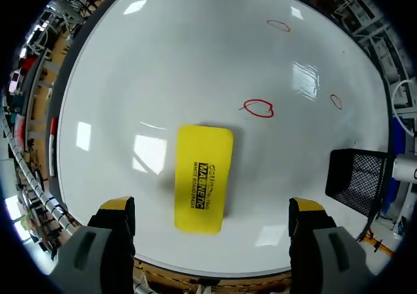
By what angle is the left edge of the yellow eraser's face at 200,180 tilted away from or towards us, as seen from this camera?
6 degrees away
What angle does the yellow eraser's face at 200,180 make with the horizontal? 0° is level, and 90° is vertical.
1 degree
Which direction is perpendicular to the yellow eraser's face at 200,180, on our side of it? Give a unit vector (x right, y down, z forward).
x=-0.04, y=0.06, z=-1.00
